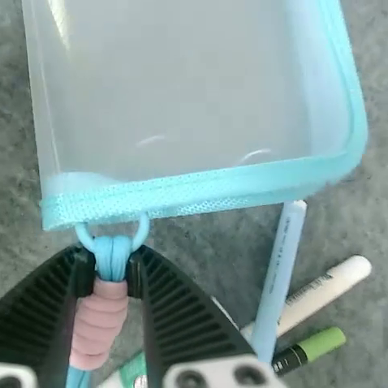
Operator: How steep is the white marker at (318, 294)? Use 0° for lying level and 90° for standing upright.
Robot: 1 degree
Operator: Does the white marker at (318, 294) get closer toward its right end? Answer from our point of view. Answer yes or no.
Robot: No
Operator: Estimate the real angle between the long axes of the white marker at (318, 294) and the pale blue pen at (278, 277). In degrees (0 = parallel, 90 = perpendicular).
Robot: 38 degrees
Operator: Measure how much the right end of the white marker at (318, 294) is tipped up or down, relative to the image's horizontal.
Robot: 37 degrees up
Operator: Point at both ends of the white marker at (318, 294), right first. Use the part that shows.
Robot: (366, 258) and (271, 329)
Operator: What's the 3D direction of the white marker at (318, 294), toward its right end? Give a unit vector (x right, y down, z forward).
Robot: x=0.80, y=-0.57, z=0.18
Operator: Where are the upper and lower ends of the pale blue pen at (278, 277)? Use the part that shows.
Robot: (298, 199) and (257, 359)
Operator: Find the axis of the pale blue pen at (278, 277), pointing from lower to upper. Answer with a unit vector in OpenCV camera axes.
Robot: x=0.27, y=-0.95, z=0.14
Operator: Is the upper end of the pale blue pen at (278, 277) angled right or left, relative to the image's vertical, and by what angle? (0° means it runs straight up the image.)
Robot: 15 degrees right
